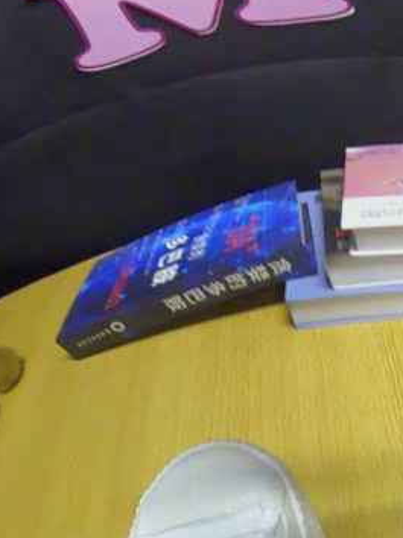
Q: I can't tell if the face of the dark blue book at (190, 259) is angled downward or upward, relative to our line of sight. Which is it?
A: Upward
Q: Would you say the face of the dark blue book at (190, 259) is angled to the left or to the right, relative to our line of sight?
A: To the left
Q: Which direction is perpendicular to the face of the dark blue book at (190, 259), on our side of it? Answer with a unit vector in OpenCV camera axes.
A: x=-0.51, y=-0.74, z=-0.43
